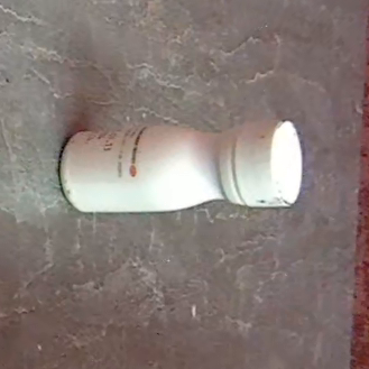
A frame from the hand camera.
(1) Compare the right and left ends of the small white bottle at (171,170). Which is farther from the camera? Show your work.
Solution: Ends: right (301,162); left (59,176)
Axis, left to right (right, down, forward): [0.96, -0.05, -0.28]
Result: the left end
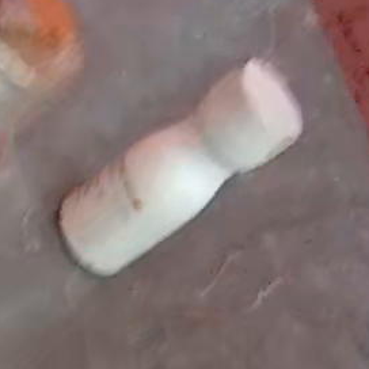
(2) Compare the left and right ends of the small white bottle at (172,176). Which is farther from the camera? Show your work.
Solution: Ends: right (289,86); left (71,253)
Axis, left to right (right, down, forward): [0.77, -0.55, -0.32]
Result: the left end
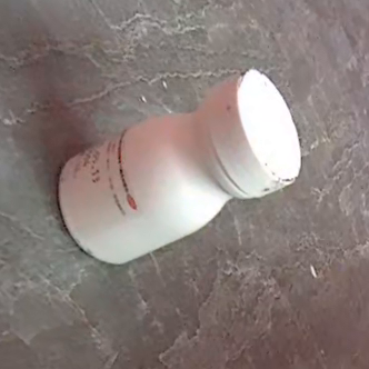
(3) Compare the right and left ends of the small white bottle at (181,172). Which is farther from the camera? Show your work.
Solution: Ends: right (292,116); left (68,229)
Axis, left to right (right, down, forward): [0.78, -0.38, -0.49]
Result: the left end
